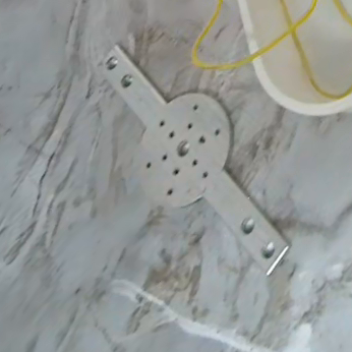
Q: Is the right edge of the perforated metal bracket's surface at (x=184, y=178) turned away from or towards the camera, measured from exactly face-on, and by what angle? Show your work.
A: Normal (right, down, forward): (-0.54, -0.13, -0.83)
Result: 33 deg towards the camera
